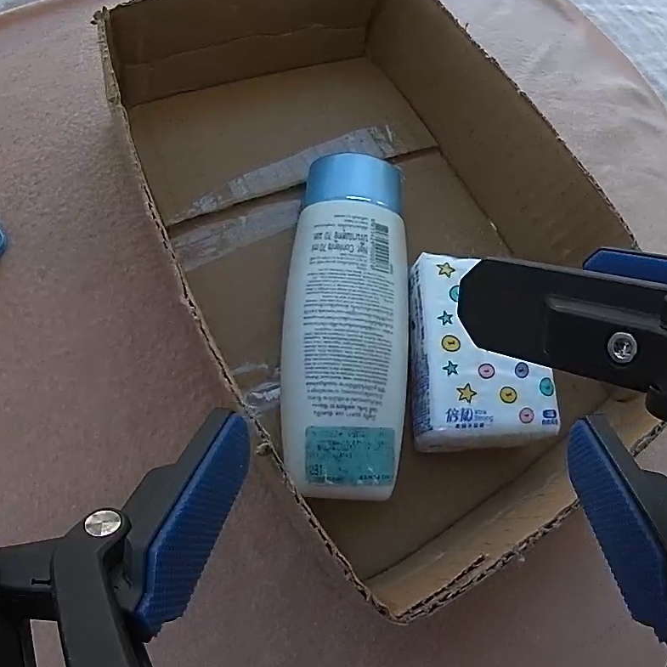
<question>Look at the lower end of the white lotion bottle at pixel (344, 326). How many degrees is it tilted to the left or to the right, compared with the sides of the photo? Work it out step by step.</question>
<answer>Ends: lower (336, 499); upper (356, 153)
Result: 3° to the left</answer>
